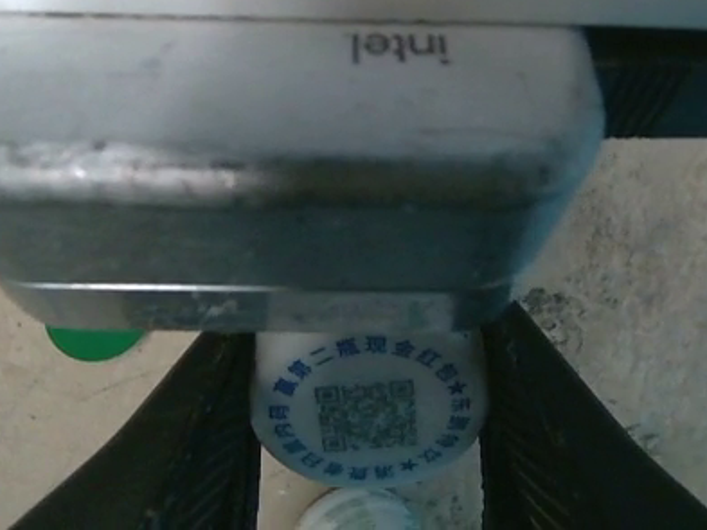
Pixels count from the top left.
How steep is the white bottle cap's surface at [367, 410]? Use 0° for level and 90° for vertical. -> 29 degrees
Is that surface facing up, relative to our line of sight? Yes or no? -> no
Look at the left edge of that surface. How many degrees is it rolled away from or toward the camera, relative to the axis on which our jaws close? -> toward by 3 degrees
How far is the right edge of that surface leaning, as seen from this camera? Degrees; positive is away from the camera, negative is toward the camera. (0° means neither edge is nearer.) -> 4
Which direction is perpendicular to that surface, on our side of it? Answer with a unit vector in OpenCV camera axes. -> x=0.03, y=0.62, z=-0.78
